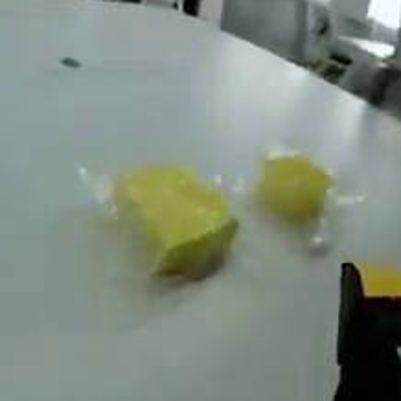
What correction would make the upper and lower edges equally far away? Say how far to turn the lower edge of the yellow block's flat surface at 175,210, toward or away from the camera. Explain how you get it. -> Normal (right, down, forward): x=0.25, y=-0.74, z=-0.62
Result: Turn it 48° away from the camera.
